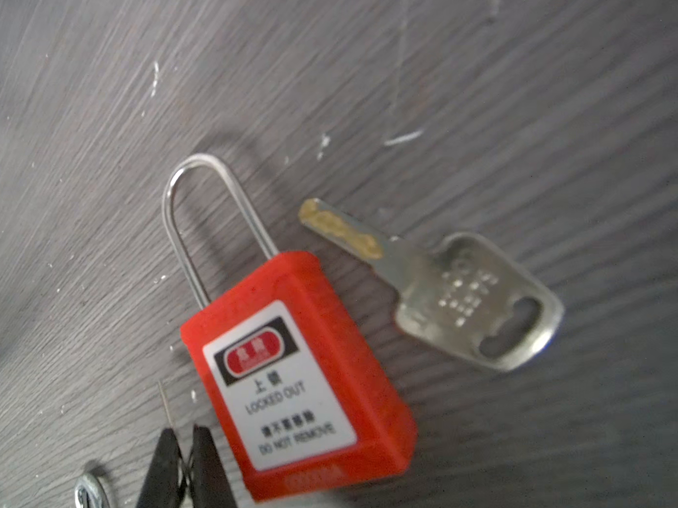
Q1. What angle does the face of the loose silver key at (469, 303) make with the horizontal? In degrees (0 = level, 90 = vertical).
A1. 0 degrees

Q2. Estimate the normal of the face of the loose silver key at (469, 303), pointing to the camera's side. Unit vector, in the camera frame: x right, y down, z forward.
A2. (-0.26, 0.01, -0.97)

